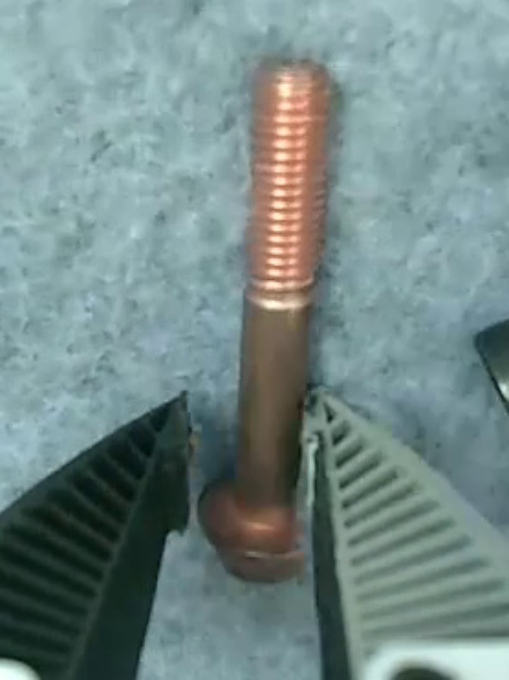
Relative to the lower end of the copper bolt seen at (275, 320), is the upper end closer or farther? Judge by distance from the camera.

closer

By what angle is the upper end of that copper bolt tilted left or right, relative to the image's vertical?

right by 5°

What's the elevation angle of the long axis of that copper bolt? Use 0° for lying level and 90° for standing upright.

2°

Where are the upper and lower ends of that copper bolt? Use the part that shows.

(299, 62) and (251, 580)

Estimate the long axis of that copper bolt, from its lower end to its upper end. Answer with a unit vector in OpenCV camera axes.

(0.07, -0.87, -0.48)

